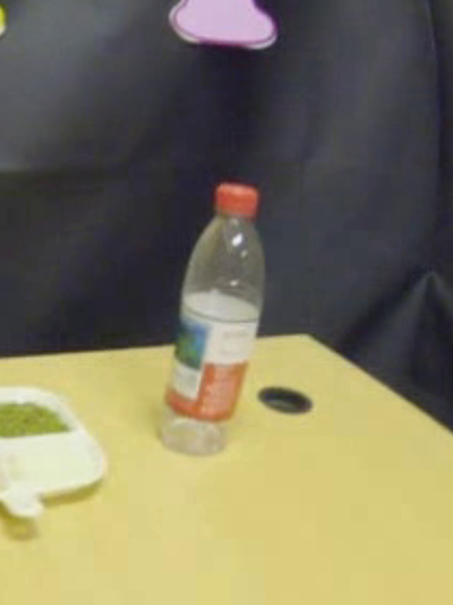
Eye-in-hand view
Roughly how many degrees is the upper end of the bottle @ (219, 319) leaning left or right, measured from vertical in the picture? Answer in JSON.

{"direction": "right", "degrees": 10}

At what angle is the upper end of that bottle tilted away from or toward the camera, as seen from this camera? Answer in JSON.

{"direction": "toward", "degrees": 14}

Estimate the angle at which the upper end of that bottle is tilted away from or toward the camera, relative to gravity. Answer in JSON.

{"direction": "away", "degrees": 4}

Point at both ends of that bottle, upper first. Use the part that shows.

(236, 183) and (188, 454)

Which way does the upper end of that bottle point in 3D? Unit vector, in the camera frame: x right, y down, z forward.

(0.17, -0.97, -0.20)

